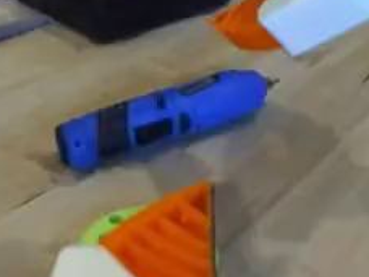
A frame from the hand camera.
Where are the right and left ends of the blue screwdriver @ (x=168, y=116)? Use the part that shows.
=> (x=275, y=80) and (x=58, y=152)
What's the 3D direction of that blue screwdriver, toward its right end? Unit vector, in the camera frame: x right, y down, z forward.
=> x=0.84, y=-0.30, z=0.45
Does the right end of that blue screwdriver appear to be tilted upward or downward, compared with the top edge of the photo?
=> up
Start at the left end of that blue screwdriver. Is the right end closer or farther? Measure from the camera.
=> farther
